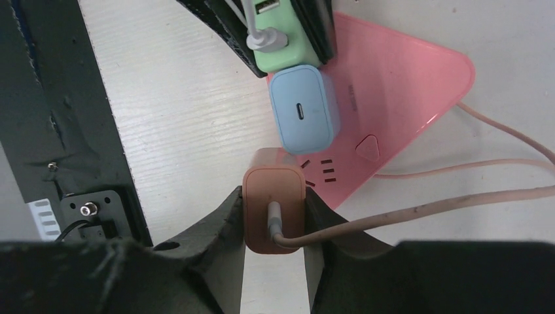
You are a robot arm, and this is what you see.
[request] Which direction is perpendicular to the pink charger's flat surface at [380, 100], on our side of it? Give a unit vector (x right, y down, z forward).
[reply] (-0.22, 0.23, -0.95)
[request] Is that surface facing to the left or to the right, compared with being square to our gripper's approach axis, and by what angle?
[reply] To the left by 15 degrees.
